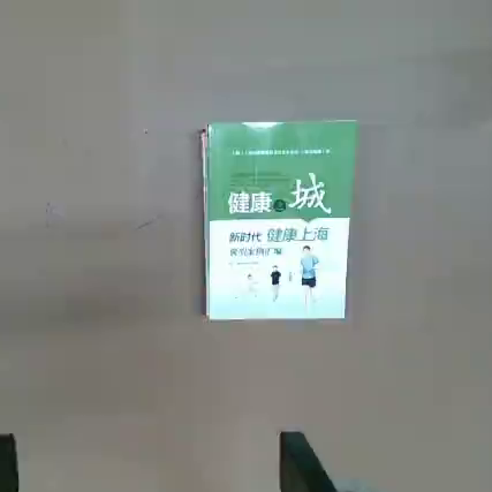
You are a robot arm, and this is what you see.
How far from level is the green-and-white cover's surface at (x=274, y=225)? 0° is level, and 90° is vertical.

1°

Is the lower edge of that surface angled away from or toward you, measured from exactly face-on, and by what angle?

away by 8°

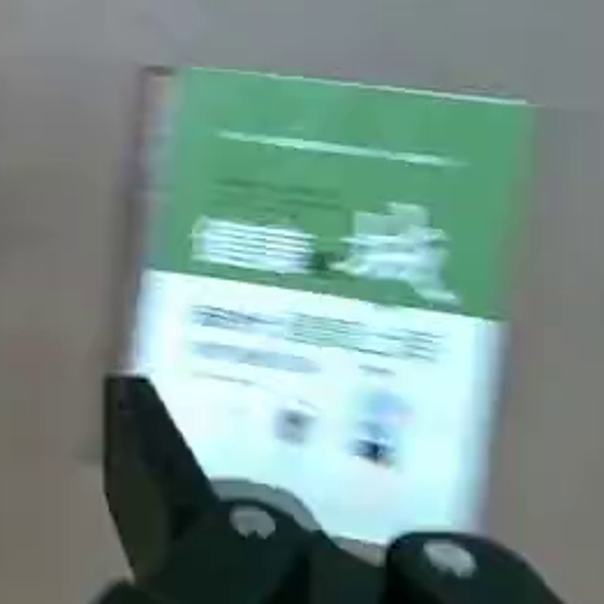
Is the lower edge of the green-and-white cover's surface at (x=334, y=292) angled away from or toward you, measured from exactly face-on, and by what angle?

away by 16°

